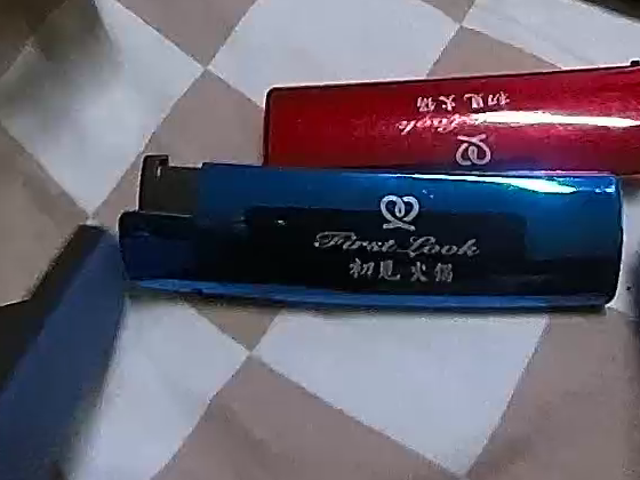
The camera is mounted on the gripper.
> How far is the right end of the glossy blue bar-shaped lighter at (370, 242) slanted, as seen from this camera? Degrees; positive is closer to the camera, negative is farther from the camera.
2
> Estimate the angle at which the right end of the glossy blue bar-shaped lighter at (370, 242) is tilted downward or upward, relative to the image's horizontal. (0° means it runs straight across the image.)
3 degrees downward
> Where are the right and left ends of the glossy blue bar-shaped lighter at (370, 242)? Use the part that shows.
(621, 245) and (119, 222)
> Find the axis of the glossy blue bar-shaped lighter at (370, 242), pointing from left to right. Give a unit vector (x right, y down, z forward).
(0.99, 0.06, -0.11)
